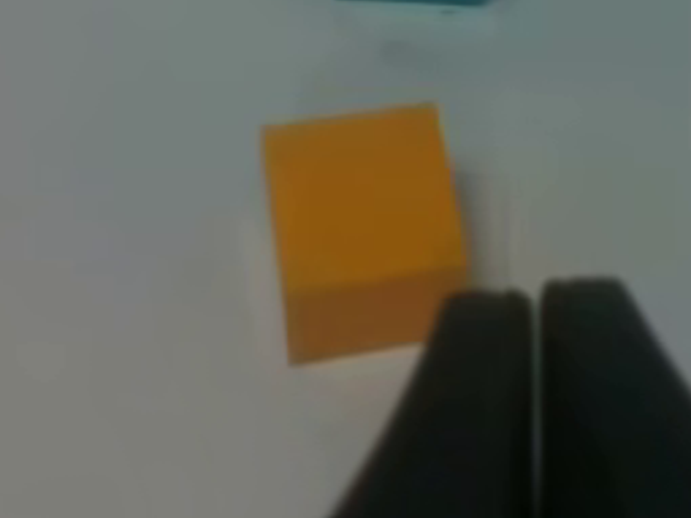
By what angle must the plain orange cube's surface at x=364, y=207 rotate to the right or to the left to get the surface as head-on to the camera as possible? turn it 3 deg left
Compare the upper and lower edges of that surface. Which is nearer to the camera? lower
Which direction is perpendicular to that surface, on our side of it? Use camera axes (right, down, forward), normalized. [0.04, -0.43, -0.90]
